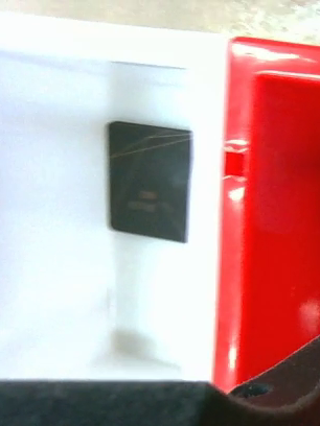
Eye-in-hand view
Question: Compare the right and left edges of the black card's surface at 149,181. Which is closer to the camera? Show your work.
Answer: Normal (right, down, forward): x=-0.64, y=0.13, z=-0.76
Result: Right.

